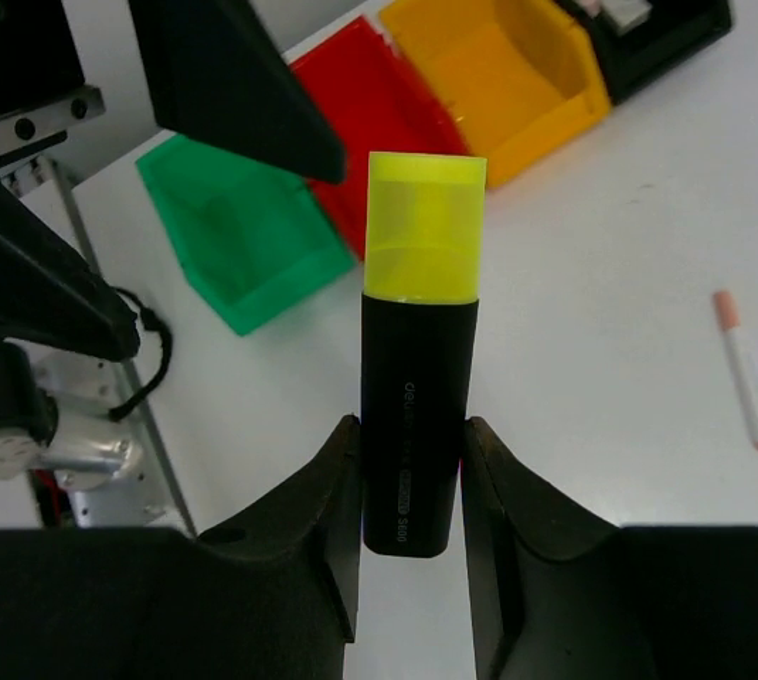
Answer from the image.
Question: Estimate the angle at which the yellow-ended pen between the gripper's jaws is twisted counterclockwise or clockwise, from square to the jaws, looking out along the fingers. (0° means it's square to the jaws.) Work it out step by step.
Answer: Ends: upper (429, 155); lower (405, 556)
Axis, lower to upper (right, down, forward): x=0.04, y=-0.96, z=-0.28
Fingers: x=0.04, y=-0.75, z=0.66
Result: CW by 4°

